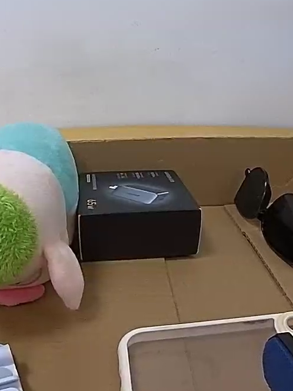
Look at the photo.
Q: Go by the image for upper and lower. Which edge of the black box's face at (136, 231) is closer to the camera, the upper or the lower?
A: Upper.
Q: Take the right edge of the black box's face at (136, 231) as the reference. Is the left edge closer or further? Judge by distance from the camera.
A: Closer.
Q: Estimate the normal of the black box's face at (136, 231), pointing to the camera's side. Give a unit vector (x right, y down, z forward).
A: [0.16, 0.35, -0.92]
